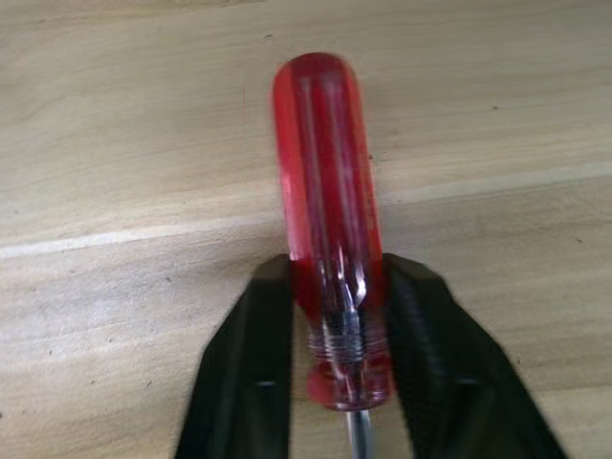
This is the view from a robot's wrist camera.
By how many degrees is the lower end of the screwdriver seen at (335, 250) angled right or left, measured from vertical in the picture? 7 deg right
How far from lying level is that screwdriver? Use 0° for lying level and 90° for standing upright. 4 deg
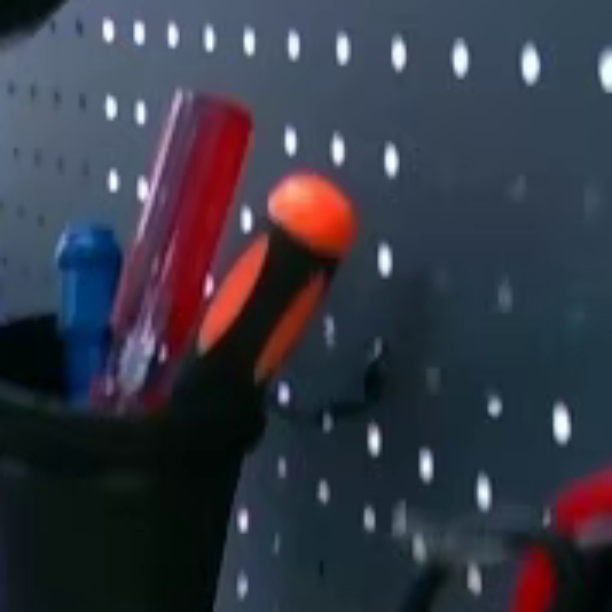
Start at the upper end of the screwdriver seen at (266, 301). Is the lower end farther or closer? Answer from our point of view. farther
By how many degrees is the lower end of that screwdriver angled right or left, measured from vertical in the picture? 31 deg left
